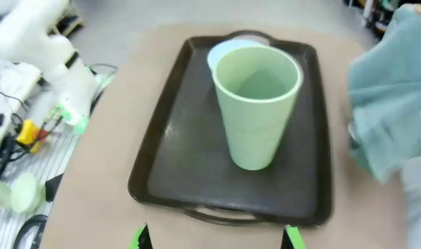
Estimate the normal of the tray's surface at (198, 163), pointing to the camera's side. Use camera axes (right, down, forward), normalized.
[-0.13, -0.59, -0.80]
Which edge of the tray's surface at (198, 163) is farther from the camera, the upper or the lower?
Upper.
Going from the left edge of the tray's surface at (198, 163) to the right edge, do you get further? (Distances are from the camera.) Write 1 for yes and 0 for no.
0
